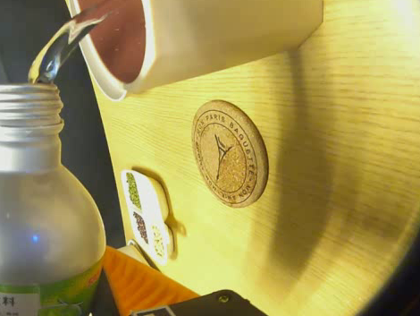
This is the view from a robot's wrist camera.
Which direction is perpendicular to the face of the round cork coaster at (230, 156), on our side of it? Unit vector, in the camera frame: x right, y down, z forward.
(-0.76, 0.35, -0.55)
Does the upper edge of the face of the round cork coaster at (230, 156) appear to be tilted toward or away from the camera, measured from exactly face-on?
Toward
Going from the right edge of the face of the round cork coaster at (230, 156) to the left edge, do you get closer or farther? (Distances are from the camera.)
Farther
